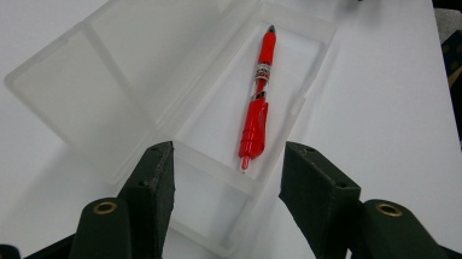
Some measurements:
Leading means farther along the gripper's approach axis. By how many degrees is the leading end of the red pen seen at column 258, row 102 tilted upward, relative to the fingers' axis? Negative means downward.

44

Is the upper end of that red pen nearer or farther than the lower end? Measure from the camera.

farther

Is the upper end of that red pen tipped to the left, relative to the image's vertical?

no

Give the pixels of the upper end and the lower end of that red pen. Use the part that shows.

column 270, row 25 and column 247, row 172

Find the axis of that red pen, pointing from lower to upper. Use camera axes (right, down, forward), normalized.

x=0.17, y=-0.83, z=0.53

